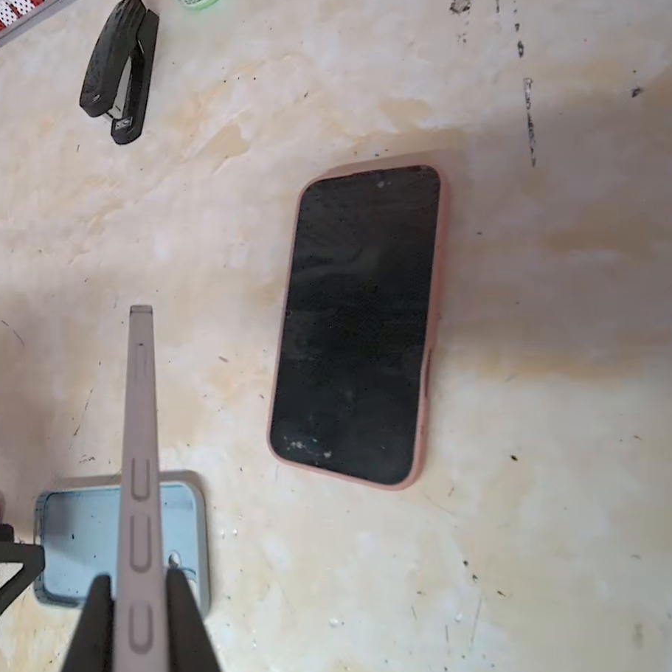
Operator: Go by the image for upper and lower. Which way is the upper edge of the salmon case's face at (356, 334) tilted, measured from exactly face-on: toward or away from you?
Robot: away from me
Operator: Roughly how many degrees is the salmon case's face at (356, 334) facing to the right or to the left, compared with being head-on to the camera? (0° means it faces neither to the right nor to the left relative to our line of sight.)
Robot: 19° to the left
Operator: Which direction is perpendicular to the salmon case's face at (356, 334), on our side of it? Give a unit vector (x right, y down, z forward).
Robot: x=-0.34, y=-0.18, z=-0.92
